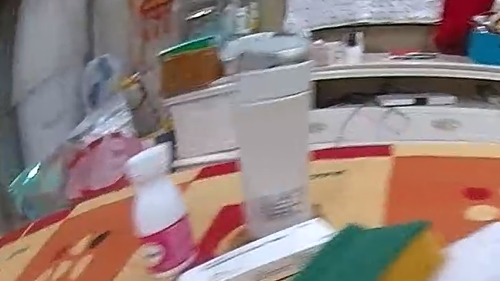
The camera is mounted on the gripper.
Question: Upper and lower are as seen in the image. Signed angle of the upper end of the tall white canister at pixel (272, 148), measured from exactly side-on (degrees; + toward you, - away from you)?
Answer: 16

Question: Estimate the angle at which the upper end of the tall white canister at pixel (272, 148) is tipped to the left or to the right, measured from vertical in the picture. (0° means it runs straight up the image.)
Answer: 2 deg left

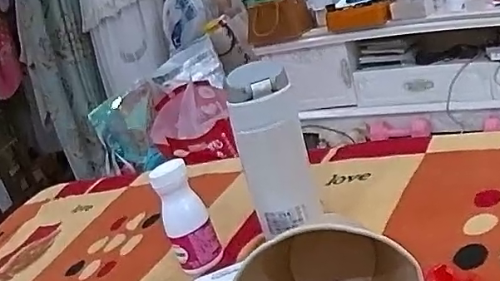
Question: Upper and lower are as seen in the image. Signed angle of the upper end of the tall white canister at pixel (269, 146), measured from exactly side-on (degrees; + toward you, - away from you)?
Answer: 20

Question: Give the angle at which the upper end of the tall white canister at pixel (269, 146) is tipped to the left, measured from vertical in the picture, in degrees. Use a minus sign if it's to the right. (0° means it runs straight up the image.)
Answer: 15

